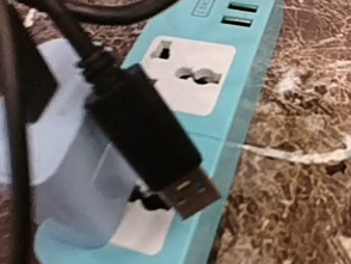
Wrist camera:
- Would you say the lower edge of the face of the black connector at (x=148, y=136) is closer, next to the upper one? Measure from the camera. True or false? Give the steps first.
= Normal (right, down, forward): (0.15, 0.44, -0.88)
Result: False
